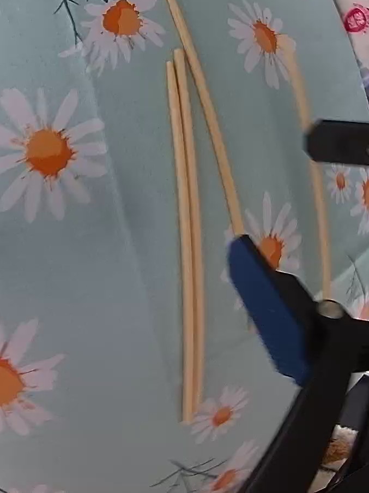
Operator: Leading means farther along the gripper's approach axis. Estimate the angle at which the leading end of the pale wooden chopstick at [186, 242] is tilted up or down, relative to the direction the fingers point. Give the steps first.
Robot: Ends: upper [168, 61]; lower [187, 422]
Axis, lower to upper (right, down, forward): x=-0.07, y=-0.98, z=-0.18
Fingers: x=-0.22, y=-0.53, z=0.82
Result: Up by 67 degrees.
